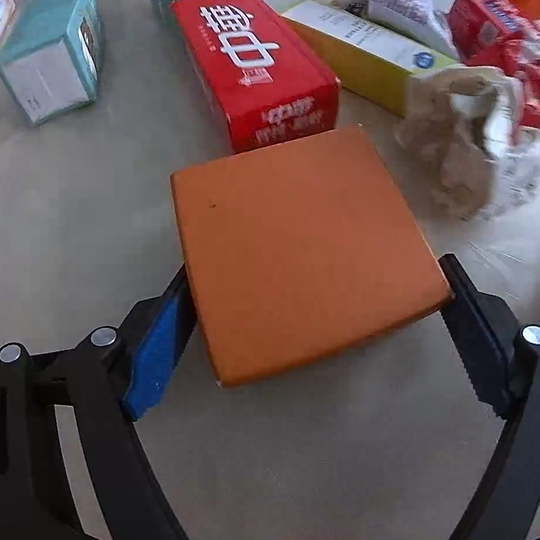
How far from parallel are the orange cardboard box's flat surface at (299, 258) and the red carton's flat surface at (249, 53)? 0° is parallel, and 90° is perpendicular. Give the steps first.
Normal (right, down, forward): (-0.02, -0.36, -0.93)
Other normal: (-0.02, -0.33, -0.94)
Result: 1 degree
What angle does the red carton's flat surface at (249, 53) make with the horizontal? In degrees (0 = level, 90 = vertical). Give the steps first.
Normal (right, down, forward): (-0.02, -0.33, -0.94)
Up: (-0.04, -0.34, -0.94)
Result: 1 degree
